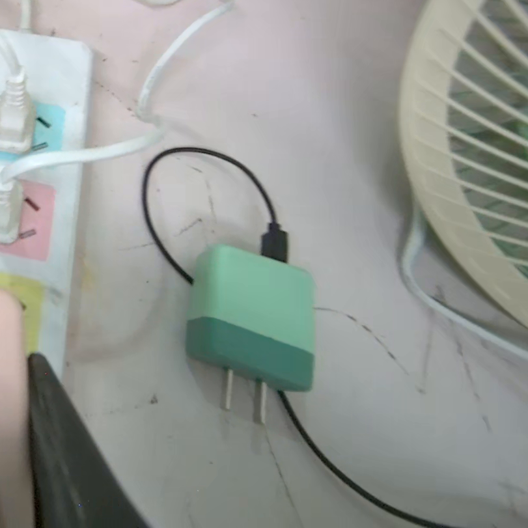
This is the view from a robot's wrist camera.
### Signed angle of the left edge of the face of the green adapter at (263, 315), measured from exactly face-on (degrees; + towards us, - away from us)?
28

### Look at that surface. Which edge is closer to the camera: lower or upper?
lower

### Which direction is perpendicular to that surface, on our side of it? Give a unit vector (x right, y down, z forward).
x=0.46, y=-0.24, z=-0.85

